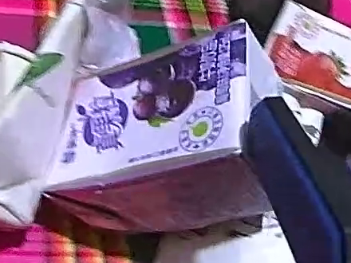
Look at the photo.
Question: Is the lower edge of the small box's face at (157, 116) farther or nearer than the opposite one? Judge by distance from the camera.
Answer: Nearer.

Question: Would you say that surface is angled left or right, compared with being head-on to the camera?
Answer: Left.

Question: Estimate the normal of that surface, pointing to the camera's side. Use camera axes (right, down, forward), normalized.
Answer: [-0.41, -0.41, -0.82]

